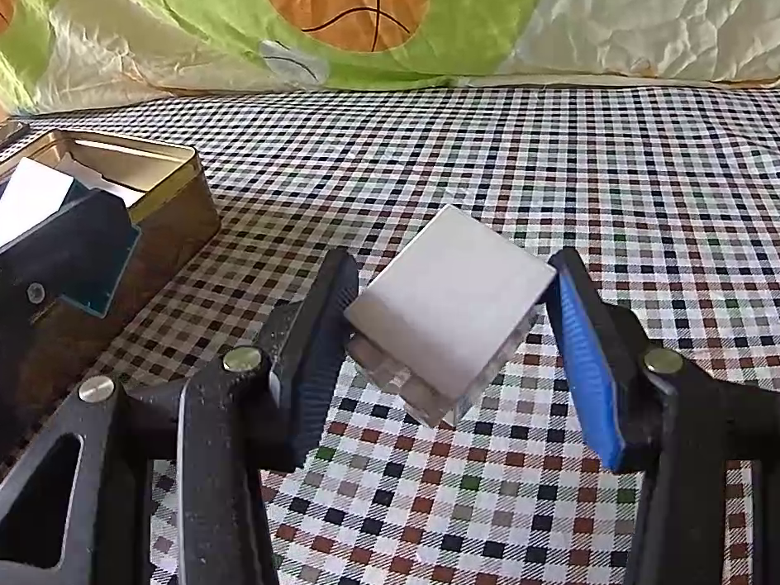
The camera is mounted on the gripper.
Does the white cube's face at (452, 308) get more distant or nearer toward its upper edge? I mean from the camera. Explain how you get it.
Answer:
Normal (right, down, forward): [-0.12, -0.38, -0.92]
Result: More distant.
